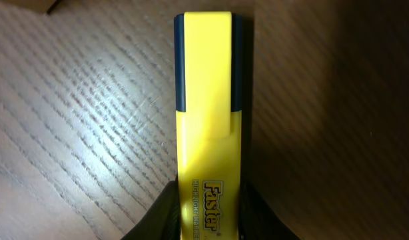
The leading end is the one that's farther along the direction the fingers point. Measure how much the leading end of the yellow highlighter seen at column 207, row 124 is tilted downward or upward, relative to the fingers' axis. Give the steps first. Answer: Ends: upper column 204, row 12; lower column 210, row 239
Axis, lower to upper (right, down, forward): x=-0.03, y=-0.99, z=-0.15
Fingers: x=0.02, y=-0.42, z=0.91
Result: upward by 74 deg
